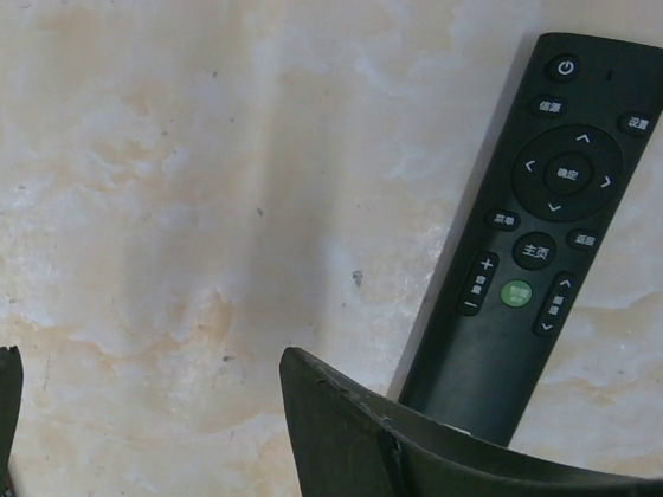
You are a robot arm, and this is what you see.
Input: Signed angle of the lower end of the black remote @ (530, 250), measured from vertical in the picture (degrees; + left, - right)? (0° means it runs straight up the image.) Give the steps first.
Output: Ends: lower (454, 427); upper (625, 35)
Result: 24
